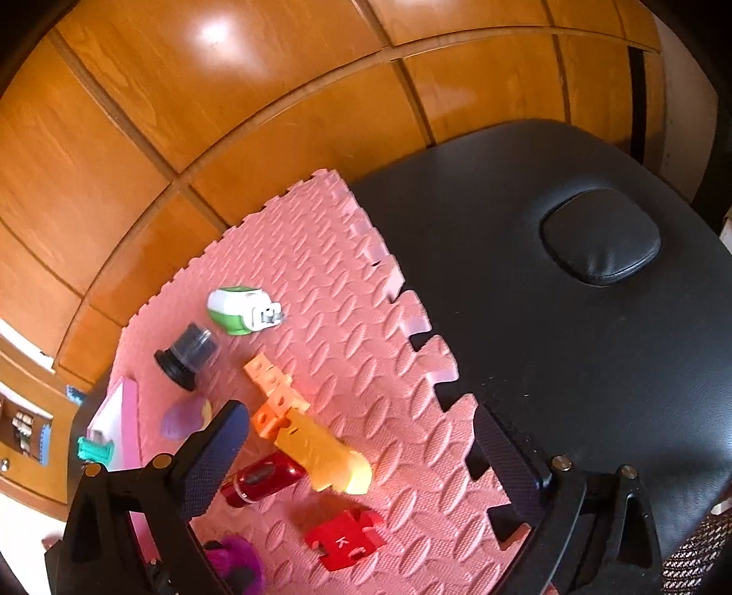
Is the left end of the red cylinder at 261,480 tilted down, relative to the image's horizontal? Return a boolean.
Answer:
True
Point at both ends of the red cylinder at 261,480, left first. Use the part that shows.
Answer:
225,500 and 297,458
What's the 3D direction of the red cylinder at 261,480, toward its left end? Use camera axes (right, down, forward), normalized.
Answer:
(-0.80, 0.59, -0.11)
